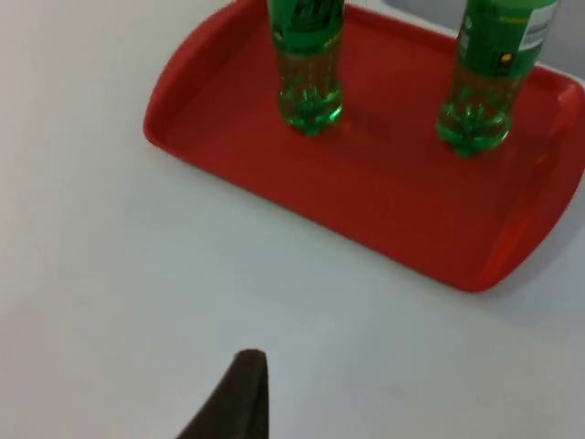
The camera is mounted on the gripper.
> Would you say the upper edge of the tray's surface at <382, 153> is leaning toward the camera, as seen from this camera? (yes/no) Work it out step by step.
Normal (right, down, forward): (-0.05, -0.56, -0.83)
Result: no
